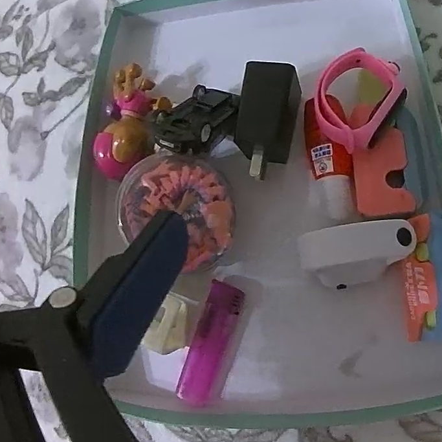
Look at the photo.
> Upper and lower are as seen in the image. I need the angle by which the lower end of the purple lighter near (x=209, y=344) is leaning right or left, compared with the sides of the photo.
20° left
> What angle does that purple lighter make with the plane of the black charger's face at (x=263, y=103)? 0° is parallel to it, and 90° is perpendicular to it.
4°
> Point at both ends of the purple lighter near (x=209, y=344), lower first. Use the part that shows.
(x=188, y=403) and (x=232, y=285)
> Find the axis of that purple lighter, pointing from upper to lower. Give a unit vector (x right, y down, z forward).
x=-0.39, y=0.92, z=-0.03
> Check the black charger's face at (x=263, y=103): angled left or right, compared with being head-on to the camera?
Left
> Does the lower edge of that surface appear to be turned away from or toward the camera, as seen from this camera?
Toward the camera
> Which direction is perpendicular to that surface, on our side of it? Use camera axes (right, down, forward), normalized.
x=-0.30, y=-0.09, z=-0.95
